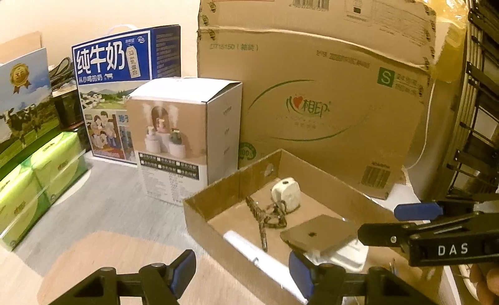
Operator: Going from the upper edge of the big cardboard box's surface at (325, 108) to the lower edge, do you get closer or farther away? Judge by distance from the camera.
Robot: Farther away.
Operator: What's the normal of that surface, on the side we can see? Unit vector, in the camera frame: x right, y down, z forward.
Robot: (-0.22, 0.47, -0.85)
